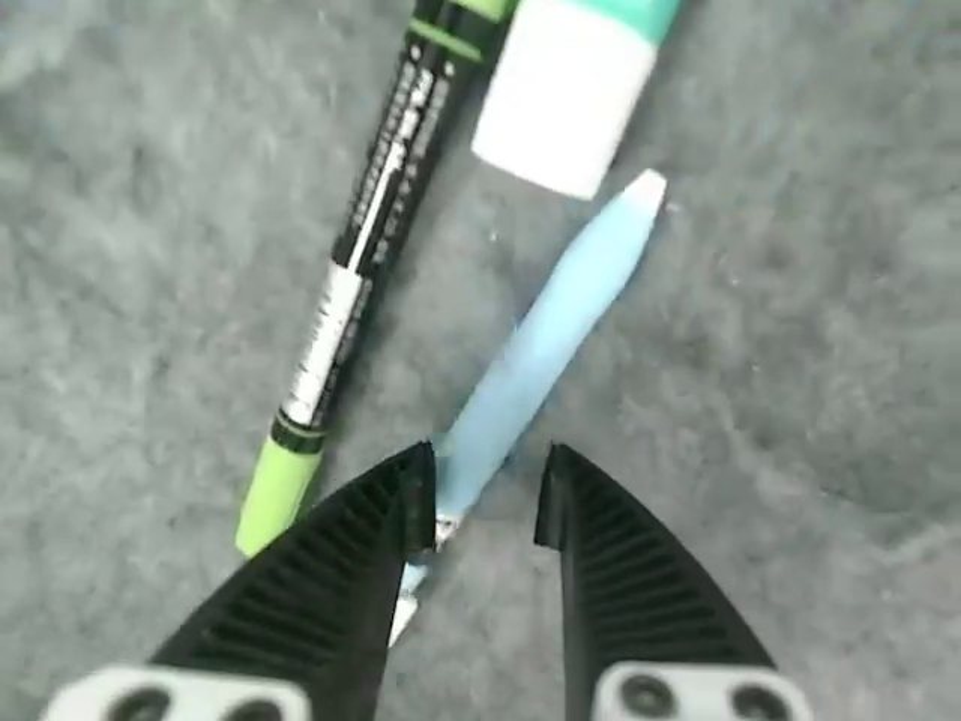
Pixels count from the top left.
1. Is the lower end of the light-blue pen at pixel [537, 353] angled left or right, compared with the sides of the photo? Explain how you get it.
Ends: lower [418, 528]; upper [659, 173]
Result: left
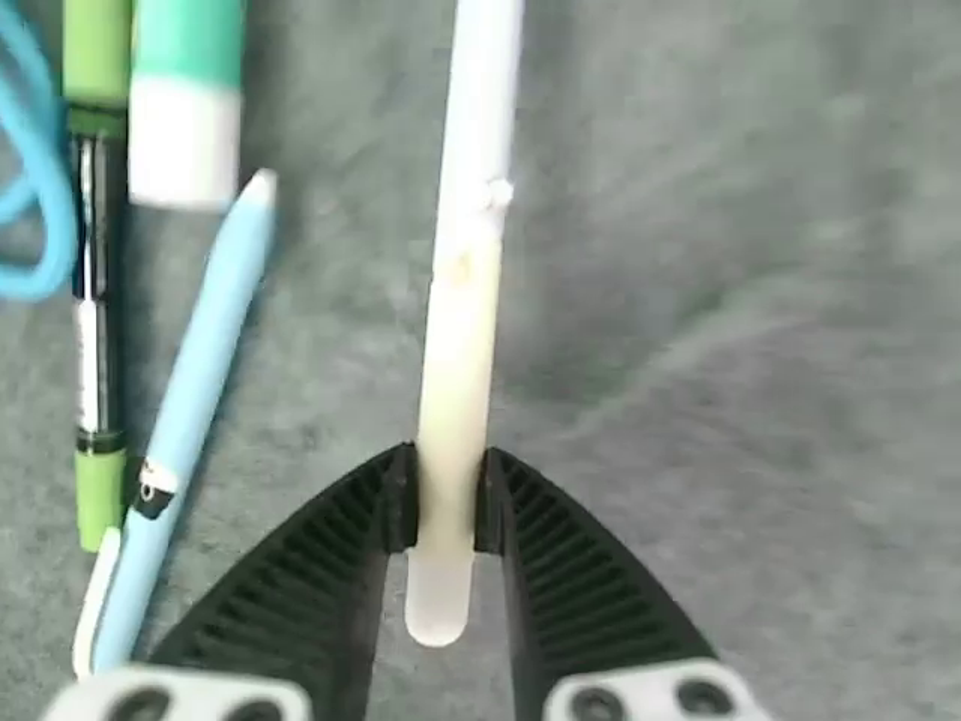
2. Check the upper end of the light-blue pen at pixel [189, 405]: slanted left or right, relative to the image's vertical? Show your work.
Ends: upper [265, 169]; lower [104, 672]
Result: right
